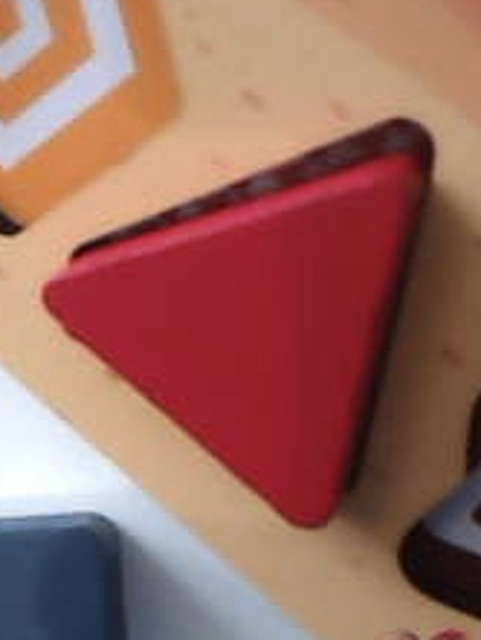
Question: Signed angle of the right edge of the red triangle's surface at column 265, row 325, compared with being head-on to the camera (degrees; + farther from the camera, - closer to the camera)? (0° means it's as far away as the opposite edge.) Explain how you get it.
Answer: Normal (right, down, forward): [-0.22, 0.26, -0.94]
Result: -12

